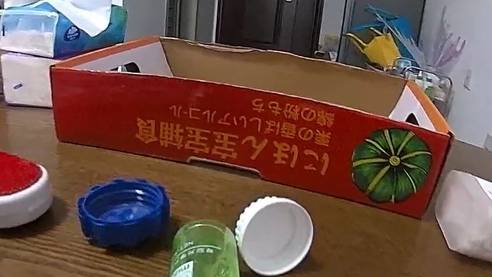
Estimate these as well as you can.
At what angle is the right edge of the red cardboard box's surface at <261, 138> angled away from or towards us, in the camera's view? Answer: Towards by 13°.
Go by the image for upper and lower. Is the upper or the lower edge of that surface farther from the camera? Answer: Lower.
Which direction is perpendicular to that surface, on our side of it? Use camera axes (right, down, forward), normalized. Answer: x=-0.24, y=0.35, z=-0.90
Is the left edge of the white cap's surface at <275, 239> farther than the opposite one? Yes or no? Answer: No.
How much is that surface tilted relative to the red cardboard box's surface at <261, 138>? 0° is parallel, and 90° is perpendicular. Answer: 37°.
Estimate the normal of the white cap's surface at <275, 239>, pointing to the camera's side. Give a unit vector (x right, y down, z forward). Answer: x=0.28, y=0.01, z=-0.96
